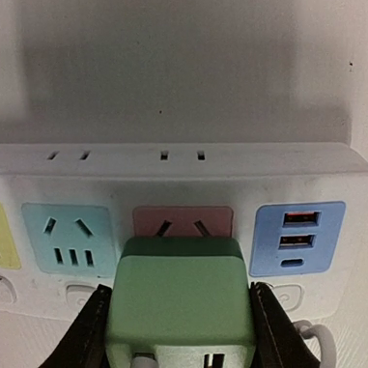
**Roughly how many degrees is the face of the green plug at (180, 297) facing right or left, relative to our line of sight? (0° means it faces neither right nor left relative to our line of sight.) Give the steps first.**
Normal (right, down, forward): (0.03, -0.86, -0.51)
Result: 2 deg right.

